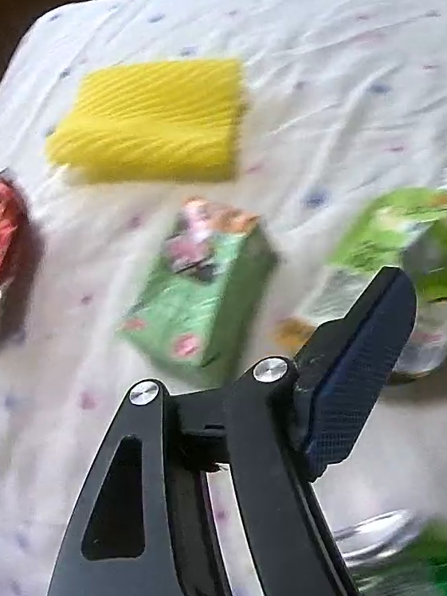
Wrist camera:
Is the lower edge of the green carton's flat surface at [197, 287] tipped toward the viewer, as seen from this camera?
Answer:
yes
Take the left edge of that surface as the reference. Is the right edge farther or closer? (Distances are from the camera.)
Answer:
closer
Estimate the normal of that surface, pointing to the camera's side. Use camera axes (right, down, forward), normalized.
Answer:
(-0.32, -0.49, -0.81)
